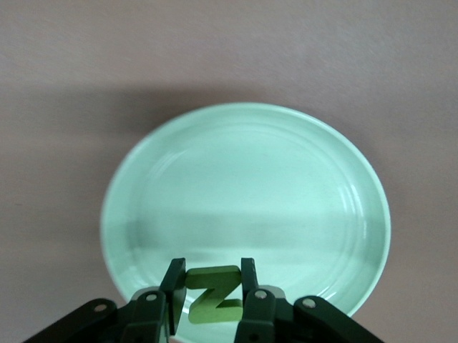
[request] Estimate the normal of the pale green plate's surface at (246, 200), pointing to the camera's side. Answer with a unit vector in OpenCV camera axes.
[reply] (-0.05, 0.30, -0.95)
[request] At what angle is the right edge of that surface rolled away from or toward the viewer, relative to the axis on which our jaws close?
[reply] Toward by 3°
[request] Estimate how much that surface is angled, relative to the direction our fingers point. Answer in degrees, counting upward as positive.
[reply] -11
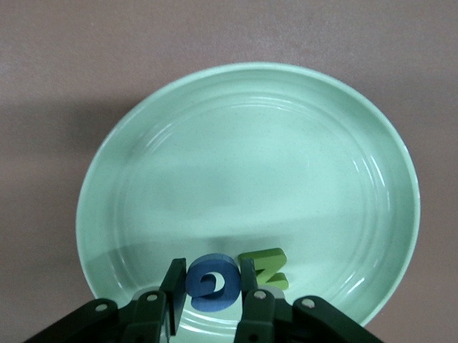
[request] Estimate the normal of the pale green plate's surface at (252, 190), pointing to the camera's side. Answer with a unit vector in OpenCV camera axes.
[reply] (0.06, 0.28, -0.96)
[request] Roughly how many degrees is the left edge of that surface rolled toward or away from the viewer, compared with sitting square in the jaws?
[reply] Toward by 3°
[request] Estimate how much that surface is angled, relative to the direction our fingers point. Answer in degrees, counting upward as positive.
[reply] -10
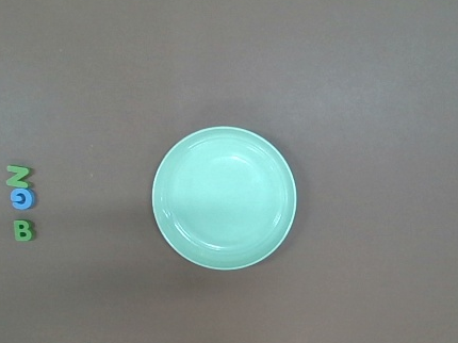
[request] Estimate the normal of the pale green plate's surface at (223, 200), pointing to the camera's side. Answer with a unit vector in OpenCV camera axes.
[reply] (-0.08, 0.06, -1.00)
